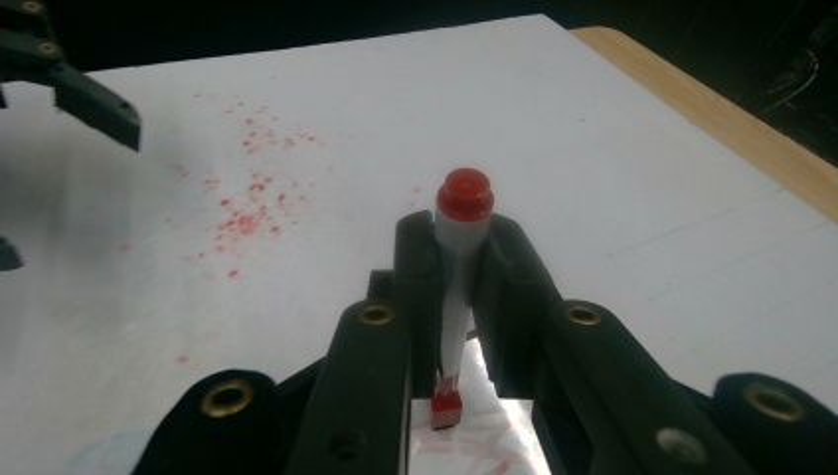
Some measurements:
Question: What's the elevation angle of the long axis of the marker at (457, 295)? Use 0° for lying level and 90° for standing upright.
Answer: 79 degrees.

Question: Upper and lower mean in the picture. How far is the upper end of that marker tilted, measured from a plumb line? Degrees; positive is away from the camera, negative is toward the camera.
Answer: 8

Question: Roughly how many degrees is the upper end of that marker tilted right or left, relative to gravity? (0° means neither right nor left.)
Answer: 7 degrees left.

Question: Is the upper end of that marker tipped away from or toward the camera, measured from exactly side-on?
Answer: Toward.

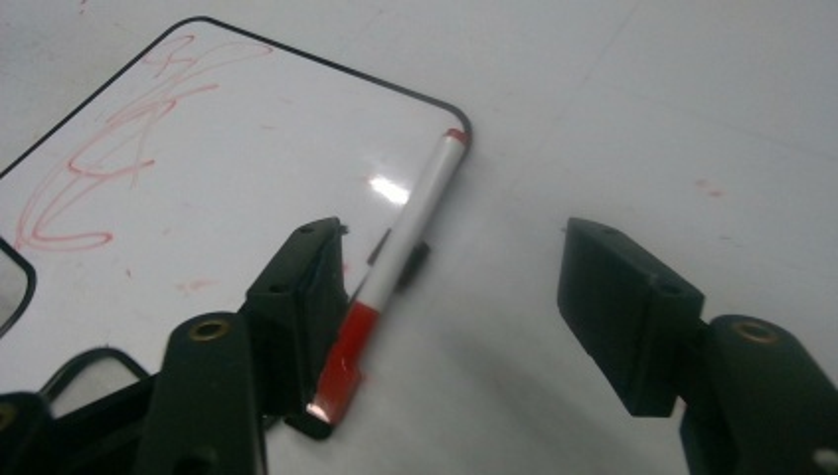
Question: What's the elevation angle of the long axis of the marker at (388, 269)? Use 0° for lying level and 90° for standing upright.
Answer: 0 degrees.

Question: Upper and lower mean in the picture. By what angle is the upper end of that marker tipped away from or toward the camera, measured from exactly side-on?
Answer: 19 degrees away.

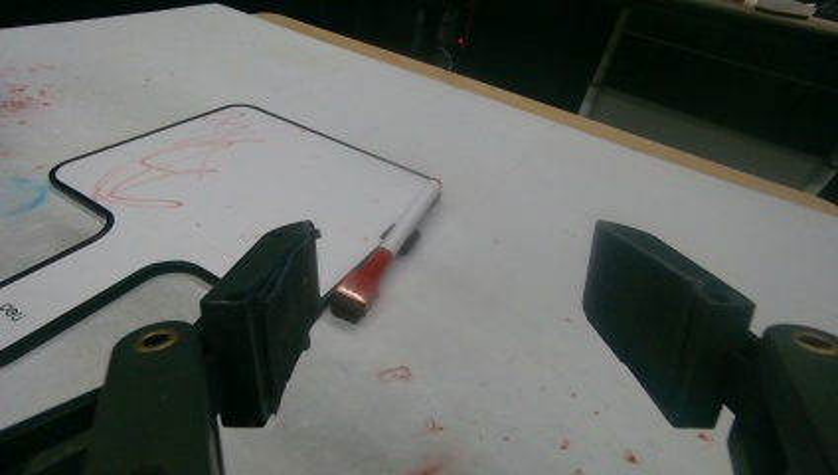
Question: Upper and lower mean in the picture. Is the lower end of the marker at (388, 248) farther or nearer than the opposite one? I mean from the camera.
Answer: Nearer.

